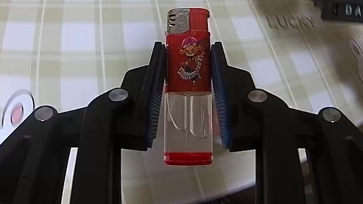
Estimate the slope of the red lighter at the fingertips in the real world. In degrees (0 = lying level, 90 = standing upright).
14 degrees.
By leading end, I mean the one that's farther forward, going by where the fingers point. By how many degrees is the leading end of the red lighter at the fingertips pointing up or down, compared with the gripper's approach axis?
45 degrees up.
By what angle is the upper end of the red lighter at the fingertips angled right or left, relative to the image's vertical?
1 degree left.
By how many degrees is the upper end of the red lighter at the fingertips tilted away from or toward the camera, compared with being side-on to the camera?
6 degrees away from the camera.
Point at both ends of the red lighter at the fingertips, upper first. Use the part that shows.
column 186, row 8 and column 190, row 165
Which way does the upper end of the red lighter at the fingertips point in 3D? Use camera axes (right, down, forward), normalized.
x=-0.01, y=-1.00, z=0.04
